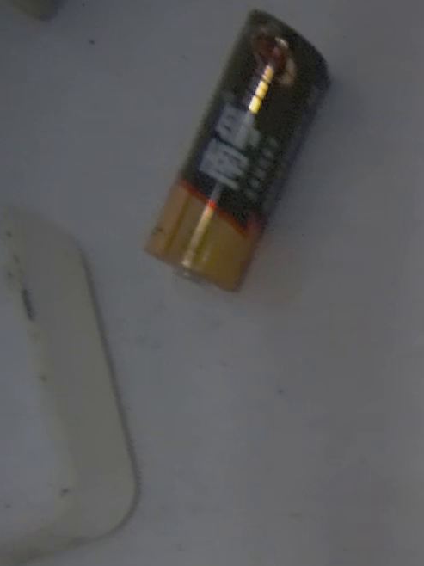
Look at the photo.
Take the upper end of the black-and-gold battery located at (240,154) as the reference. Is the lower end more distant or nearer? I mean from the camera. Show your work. Ends: lower (188,273); upper (294,31)
Axis, upper to lower (right, down, forward): [-0.40, 0.91, -0.12]
Result: nearer
